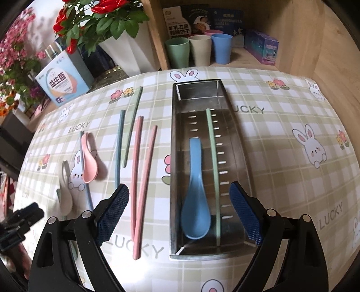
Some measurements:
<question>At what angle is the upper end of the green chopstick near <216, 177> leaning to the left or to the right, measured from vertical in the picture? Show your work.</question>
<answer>Ends: upper <207, 108>; lower <218, 246>
Result: 4 degrees to the left</answer>
